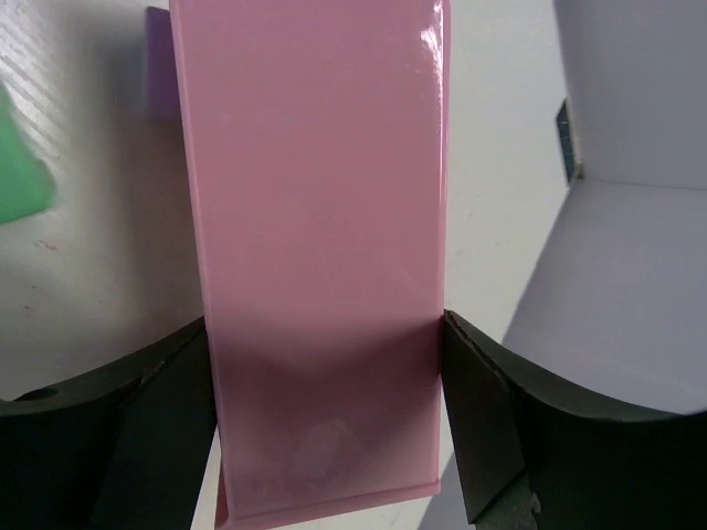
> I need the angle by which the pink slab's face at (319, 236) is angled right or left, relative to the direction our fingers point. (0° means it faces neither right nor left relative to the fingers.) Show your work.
Normal (right, down, forward): (0.20, 0.25, -0.95)
Fingers: (0.01, -0.77, 0.64)
Result: 14° right
